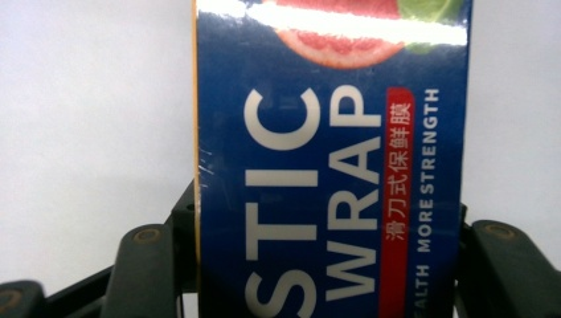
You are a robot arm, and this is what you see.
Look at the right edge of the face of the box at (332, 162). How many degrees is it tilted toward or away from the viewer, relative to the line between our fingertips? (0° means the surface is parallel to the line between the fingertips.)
toward by 2°
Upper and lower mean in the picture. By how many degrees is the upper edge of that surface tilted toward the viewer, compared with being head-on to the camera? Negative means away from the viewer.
6
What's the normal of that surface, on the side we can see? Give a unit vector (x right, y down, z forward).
[-0.02, 0.09, -1.00]
